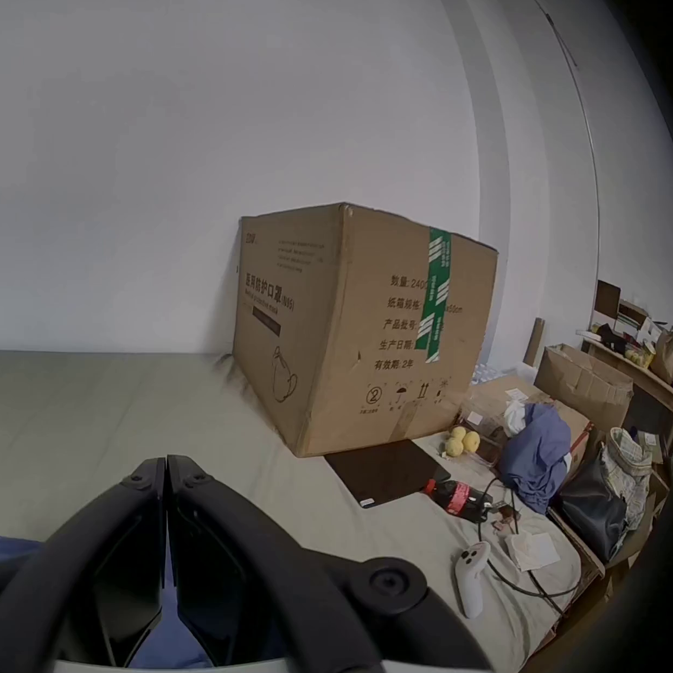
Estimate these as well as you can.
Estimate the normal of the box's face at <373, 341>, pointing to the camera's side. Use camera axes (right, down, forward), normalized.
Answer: x=0.51, y=0.32, z=-0.80
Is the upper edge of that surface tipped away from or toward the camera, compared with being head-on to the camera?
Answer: Toward the camera
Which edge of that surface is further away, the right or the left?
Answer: The right edge
